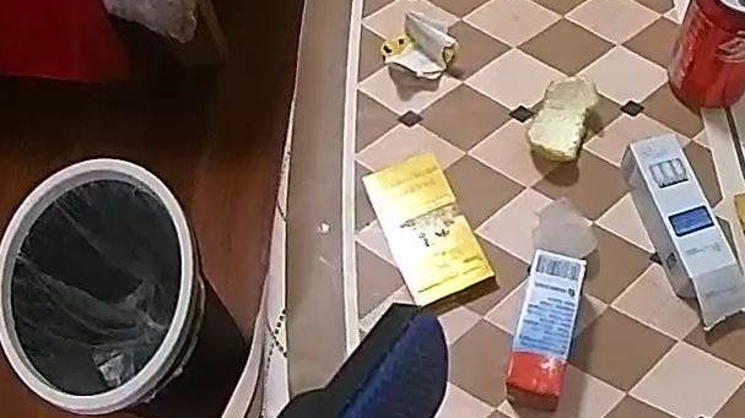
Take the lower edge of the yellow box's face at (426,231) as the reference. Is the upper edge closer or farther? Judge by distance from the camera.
farther
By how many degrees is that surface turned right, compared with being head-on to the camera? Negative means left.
-8
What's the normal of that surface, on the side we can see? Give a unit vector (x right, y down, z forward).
(-0.19, -0.42, -0.89)
